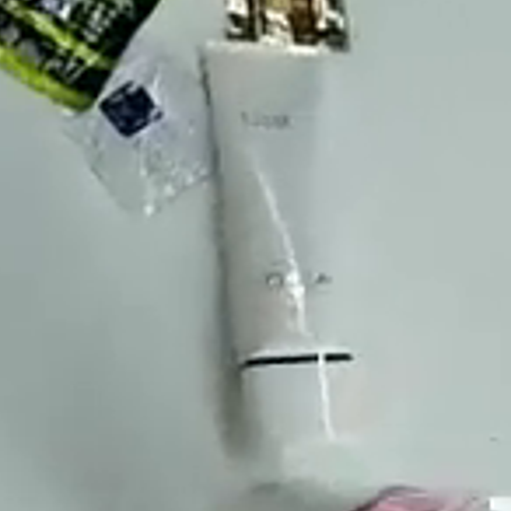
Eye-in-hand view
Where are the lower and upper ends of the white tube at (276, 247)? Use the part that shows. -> (295, 452) and (257, 39)
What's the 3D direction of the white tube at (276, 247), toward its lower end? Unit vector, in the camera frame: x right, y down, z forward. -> x=0.07, y=0.93, z=-0.36
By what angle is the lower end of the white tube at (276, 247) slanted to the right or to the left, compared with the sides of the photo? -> 5° to the right.
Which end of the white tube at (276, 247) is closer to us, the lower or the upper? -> The lower end.
